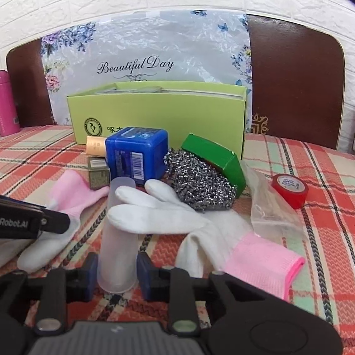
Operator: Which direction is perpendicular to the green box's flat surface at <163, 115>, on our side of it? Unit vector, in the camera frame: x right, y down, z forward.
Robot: x=-0.31, y=0.49, z=-0.81
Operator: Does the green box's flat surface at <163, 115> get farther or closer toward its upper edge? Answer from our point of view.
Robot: closer
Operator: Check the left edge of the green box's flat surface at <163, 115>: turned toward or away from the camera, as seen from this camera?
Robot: away from the camera
